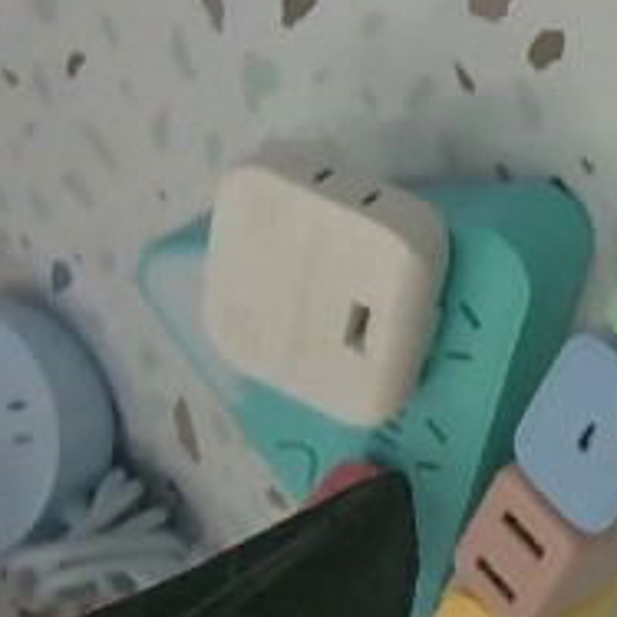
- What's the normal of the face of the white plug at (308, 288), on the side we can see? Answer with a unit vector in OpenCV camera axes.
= [-0.50, 0.50, -0.71]
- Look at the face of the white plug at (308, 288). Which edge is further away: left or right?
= Left
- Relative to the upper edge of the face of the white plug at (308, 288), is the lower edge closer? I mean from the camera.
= No
